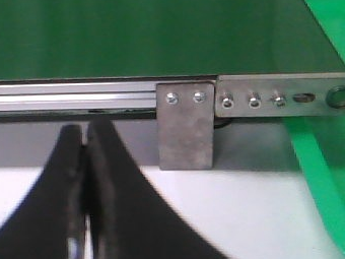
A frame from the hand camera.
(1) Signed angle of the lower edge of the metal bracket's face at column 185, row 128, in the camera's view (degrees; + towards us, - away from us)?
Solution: -42
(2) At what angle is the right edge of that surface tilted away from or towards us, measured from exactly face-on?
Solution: Away by 3 degrees
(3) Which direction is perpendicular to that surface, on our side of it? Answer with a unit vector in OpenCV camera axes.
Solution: (0.03, 0.67, -0.74)
